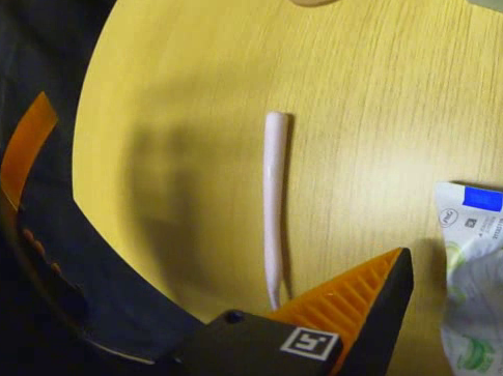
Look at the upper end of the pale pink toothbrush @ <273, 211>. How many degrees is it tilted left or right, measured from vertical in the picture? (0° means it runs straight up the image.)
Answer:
1 deg left
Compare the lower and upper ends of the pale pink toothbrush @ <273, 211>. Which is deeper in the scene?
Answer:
lower
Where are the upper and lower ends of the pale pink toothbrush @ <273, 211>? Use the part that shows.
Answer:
<280, 111> and <283, 309>
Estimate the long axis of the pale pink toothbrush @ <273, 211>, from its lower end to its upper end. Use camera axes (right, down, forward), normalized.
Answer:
x=0.06, y=-0.99, z=-0.11
